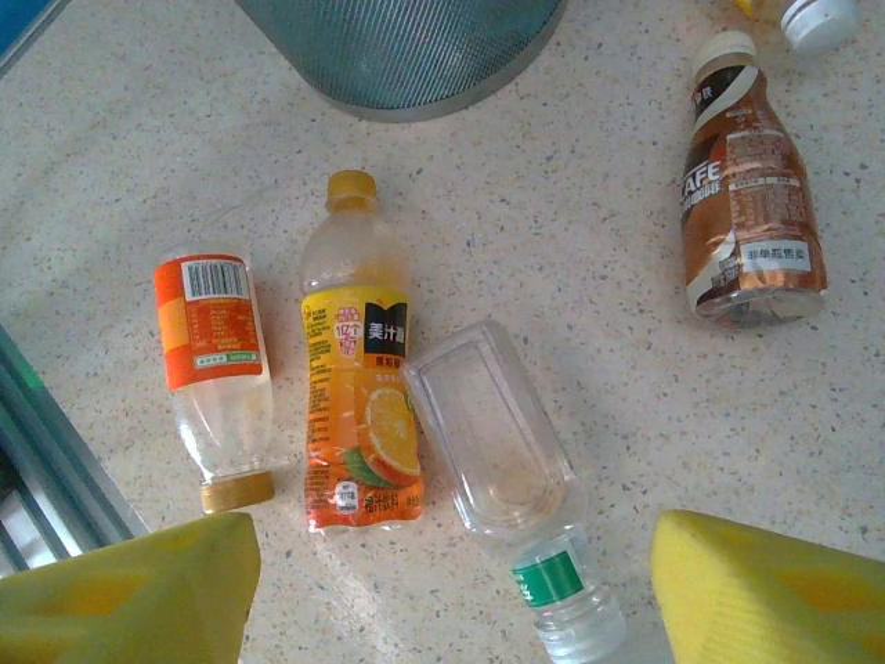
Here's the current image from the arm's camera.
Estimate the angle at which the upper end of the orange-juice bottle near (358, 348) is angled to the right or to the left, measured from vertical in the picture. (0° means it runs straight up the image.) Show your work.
Ends: upper (350, 170); lower (367, 527)
Result: to the left by 3 degrees
